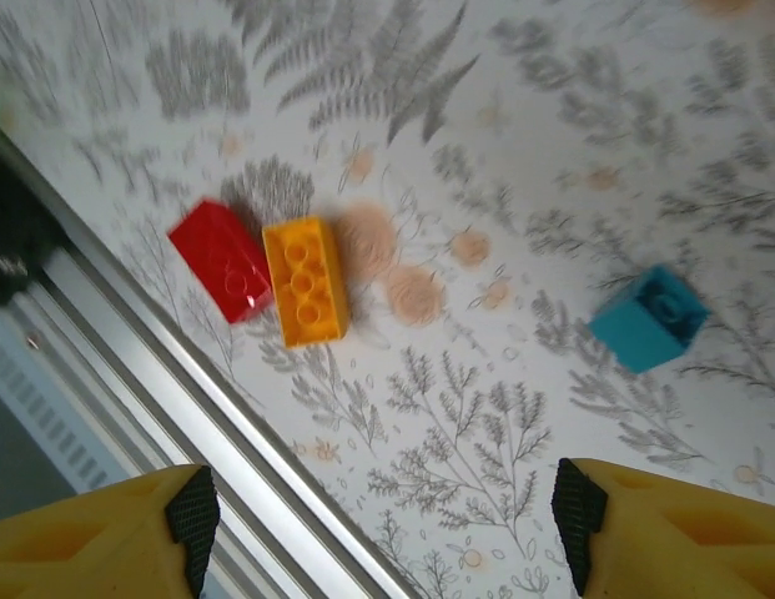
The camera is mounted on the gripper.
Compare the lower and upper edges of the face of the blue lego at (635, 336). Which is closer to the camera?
Upper.
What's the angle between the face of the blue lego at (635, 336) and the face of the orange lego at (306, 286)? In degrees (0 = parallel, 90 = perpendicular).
47°.
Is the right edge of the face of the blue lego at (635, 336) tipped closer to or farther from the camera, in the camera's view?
Closer.
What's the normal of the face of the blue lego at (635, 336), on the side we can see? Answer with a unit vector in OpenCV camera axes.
[-0.63, 0.50, -0.59]
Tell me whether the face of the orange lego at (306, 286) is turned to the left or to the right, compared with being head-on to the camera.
Left.
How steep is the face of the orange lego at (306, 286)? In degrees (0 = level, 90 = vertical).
5°.
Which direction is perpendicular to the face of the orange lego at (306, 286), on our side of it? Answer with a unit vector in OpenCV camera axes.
[-0.15, 0.01, -0.99]
